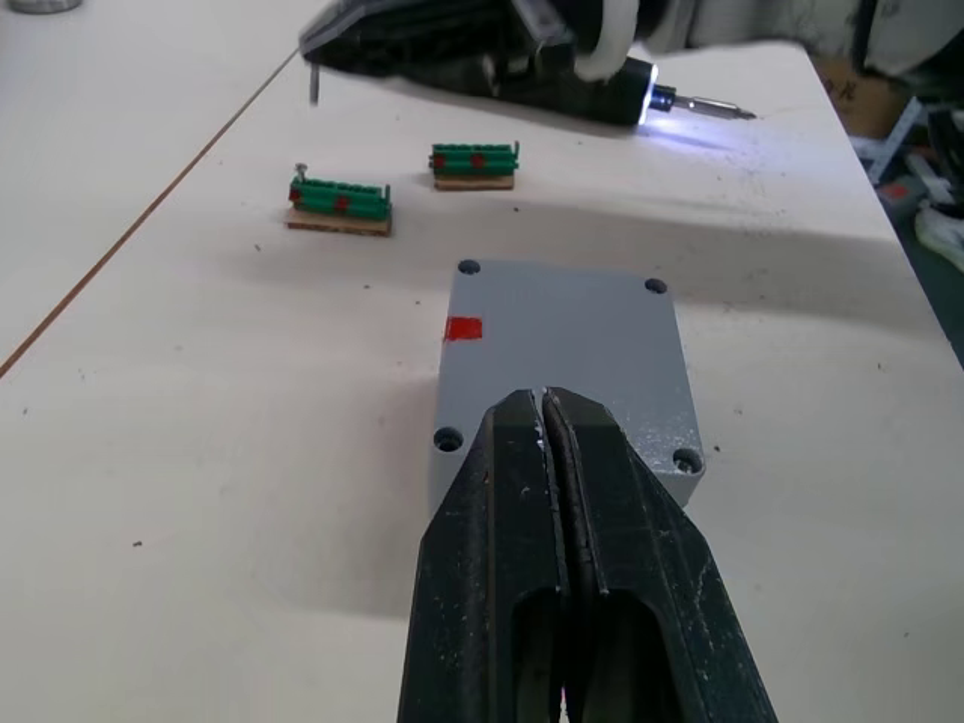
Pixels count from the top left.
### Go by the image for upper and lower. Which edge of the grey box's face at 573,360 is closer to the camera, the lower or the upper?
the lower edge

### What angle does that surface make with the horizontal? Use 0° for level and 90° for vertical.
2°

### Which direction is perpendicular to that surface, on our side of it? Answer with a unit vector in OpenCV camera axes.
(0.06, -0.67, -0.74)

